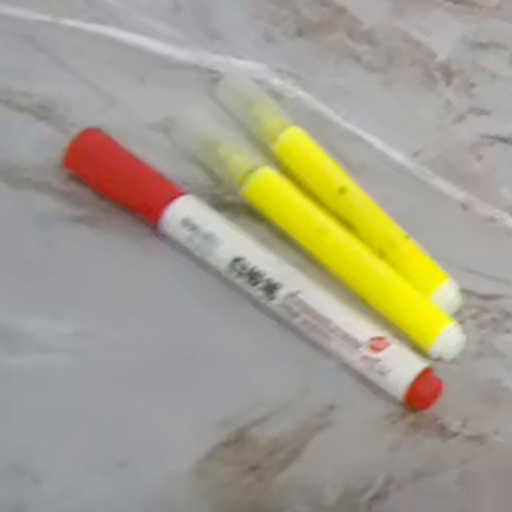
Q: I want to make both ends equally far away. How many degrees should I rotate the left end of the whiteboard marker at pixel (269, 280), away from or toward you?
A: turn it 24 degrees toward me
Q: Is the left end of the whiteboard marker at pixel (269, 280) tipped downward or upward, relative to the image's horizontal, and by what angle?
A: 35 degrees upward
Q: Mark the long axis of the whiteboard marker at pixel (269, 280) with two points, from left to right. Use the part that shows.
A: (72, 140) and (437, 400)
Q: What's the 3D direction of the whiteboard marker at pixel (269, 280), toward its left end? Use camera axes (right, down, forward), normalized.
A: [-0.73, -0.54, 0.42]
